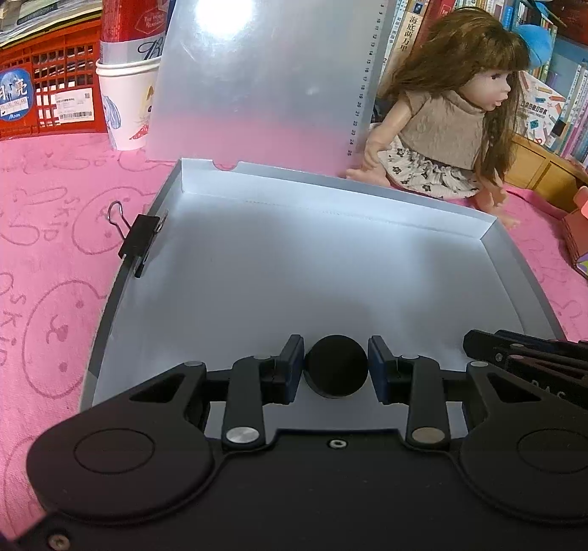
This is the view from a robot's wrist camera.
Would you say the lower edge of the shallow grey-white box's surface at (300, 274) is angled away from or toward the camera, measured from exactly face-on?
Toward
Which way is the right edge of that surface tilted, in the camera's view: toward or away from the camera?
Away
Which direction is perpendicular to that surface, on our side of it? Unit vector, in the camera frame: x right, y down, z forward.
x=0.19, y=-0.62, z=-0.76
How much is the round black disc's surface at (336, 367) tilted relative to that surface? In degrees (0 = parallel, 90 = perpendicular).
11°
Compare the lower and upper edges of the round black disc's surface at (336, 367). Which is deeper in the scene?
Upper
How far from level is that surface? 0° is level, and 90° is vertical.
11°
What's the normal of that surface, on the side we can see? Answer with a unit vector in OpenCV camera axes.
x=0.06, y=-0.50, z=-0.86
